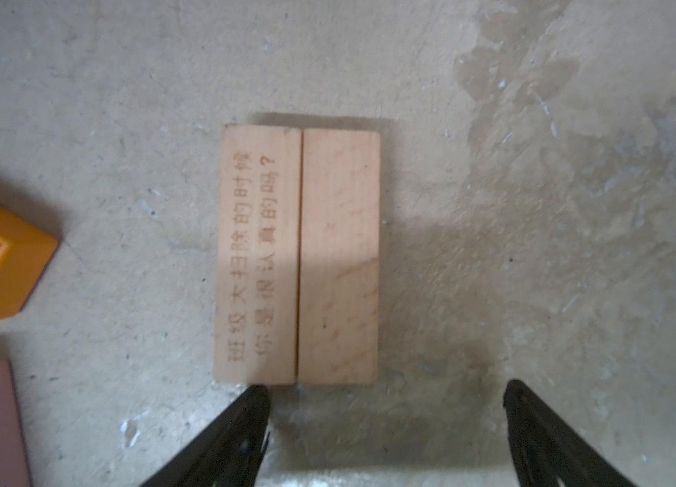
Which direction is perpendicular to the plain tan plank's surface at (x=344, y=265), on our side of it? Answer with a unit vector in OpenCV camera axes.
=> [-0.10, -0.01, -1.00]
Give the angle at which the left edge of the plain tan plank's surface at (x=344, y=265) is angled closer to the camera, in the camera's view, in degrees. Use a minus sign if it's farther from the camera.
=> -4
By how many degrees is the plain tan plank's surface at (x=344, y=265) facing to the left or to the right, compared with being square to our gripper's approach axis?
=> To the right by 4 deg.
